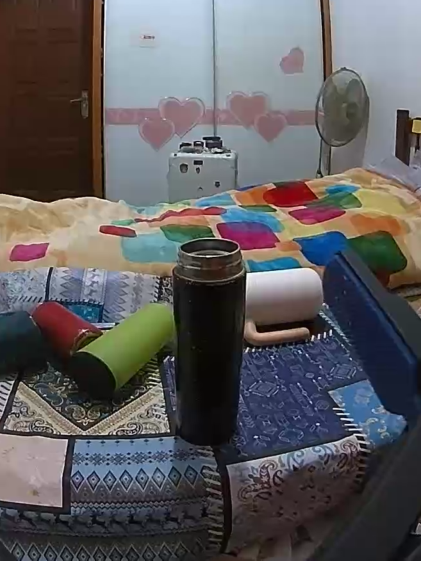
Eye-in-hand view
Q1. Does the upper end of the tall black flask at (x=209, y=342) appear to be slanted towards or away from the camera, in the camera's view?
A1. towards

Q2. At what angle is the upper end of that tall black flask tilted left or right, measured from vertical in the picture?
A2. right by 1°

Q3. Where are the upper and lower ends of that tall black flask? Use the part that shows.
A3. (x=209, y=238) and (x=206, y=444)

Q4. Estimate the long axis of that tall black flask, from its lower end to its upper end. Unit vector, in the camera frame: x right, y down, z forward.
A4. [-0.01, -0.94, -0.35]

